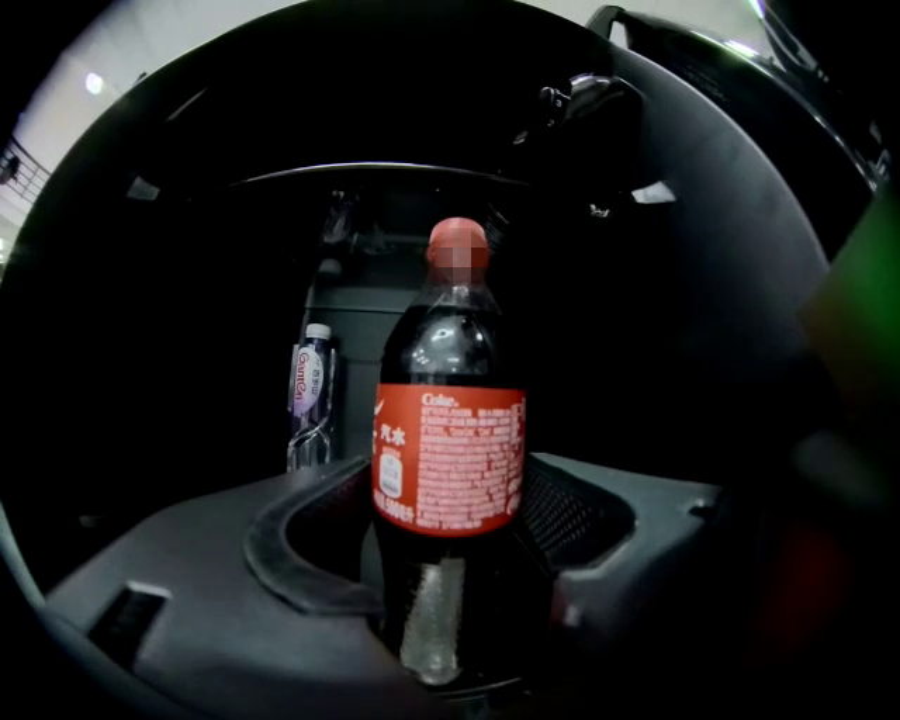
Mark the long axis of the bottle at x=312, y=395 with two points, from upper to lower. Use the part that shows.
x=320, y=324 and x=310, y=470

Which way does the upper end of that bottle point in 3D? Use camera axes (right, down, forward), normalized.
(0.05, -0.99, 0.13)

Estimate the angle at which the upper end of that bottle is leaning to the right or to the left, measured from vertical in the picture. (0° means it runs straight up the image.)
4 degrees to the right

